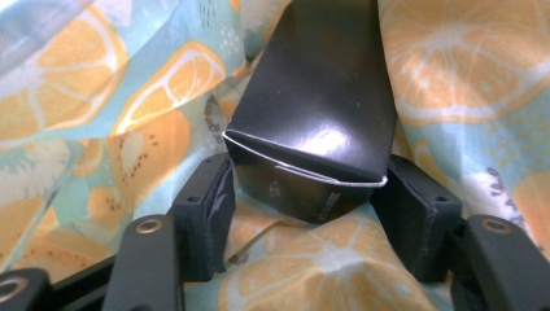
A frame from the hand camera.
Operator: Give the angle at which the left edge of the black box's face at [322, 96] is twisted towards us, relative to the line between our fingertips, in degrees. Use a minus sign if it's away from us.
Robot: -1
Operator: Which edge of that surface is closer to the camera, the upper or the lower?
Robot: lower
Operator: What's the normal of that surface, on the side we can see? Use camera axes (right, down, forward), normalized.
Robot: (-0.01, -0.43, -0.90)
